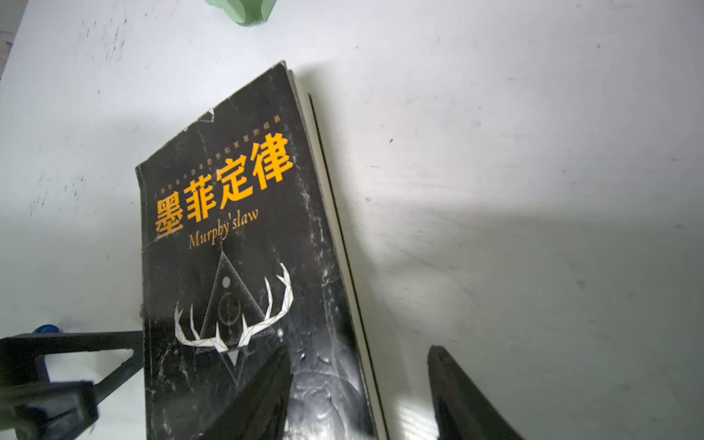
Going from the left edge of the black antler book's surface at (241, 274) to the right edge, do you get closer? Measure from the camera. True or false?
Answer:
true
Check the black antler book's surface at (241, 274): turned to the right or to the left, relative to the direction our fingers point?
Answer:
left
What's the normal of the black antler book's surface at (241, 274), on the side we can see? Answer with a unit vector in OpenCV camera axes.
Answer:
[-0.37, -0.13, -0.92]
